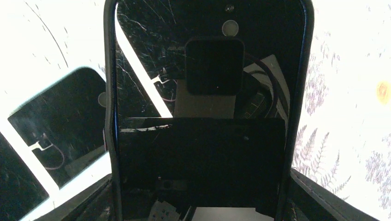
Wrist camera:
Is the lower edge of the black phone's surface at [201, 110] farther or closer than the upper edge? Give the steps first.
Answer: Normal (right, down, forward): (0.00, 0.20, -0.98)
Result: Farther.
